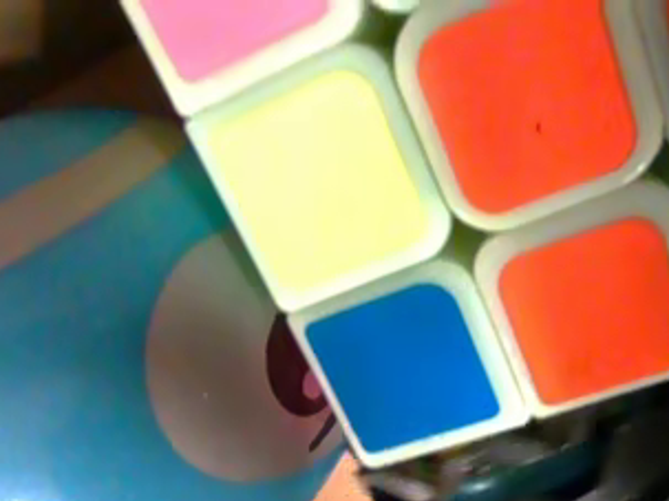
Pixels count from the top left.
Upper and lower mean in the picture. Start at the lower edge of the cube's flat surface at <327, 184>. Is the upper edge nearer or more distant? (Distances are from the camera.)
nearer
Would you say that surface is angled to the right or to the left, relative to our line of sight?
left
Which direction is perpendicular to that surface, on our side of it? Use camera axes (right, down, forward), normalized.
[-0.21, 0.27, -0.94]
